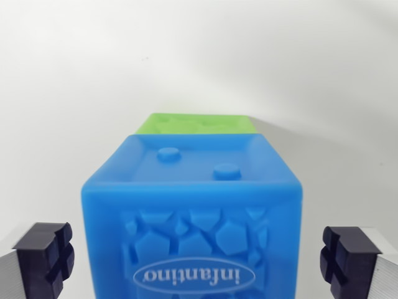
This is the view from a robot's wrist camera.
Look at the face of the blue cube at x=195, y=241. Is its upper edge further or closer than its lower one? closer
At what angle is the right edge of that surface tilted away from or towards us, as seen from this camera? 0 deg
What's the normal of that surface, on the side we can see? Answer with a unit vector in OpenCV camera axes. (0.00, 0.29, -0.96)
